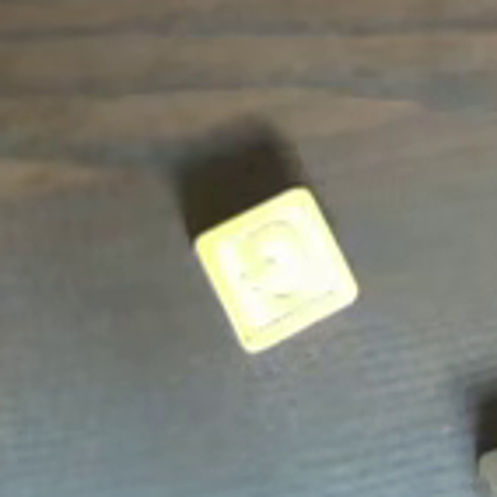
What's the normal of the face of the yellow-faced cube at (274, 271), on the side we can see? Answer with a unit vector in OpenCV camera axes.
x=0.07, y=-0.03, z=-1.00
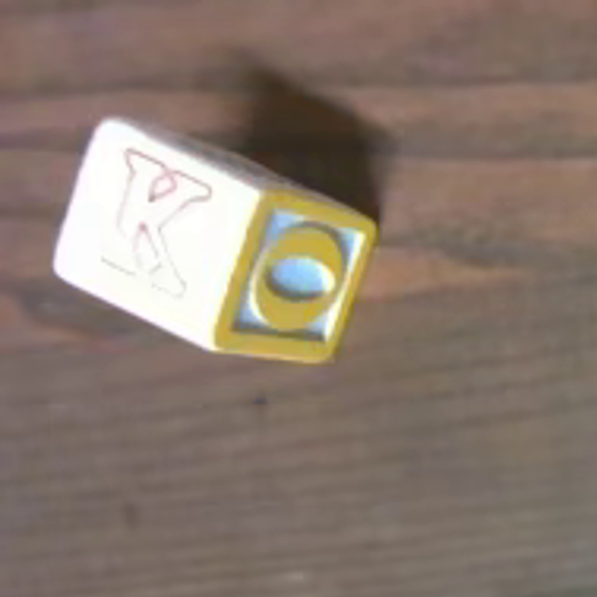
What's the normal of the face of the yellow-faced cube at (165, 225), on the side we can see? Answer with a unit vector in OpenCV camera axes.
x=-0.63, y=-0.09, z=-0.77
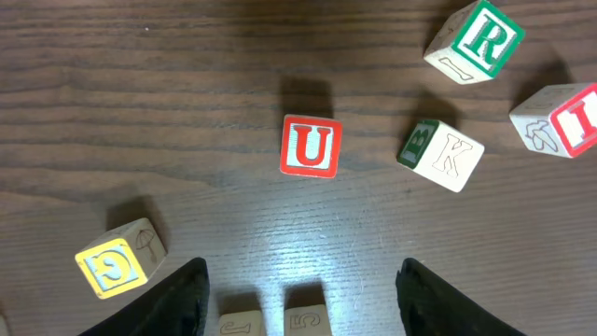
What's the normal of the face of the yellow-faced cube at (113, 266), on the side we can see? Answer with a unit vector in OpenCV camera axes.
x=0.05, y=0.22, z=-0.97
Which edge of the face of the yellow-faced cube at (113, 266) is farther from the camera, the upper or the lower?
The lower edge.
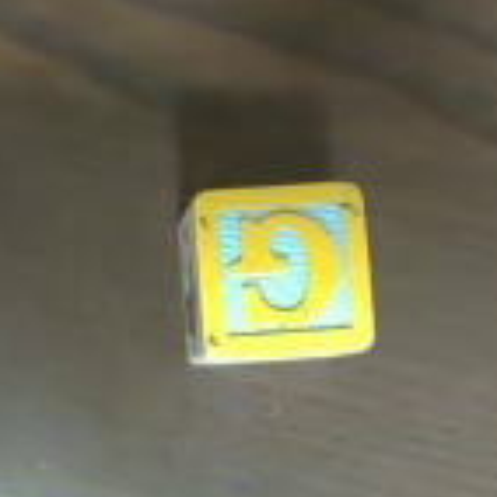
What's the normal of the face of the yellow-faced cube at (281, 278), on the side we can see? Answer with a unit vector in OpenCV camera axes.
x=0.15, y=-0.12, z=-0.98
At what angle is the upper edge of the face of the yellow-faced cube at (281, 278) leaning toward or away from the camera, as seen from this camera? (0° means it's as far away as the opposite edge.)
Away from the camera by 5°.
